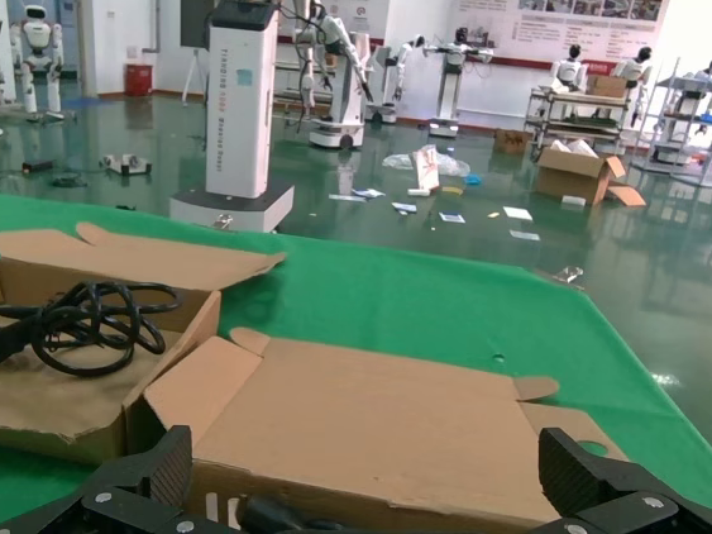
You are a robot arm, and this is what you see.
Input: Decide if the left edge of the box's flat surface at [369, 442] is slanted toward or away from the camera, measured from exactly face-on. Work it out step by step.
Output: Normal (right, down, forward): [0.14, -0.97, -0.18]
Result: toward the camera
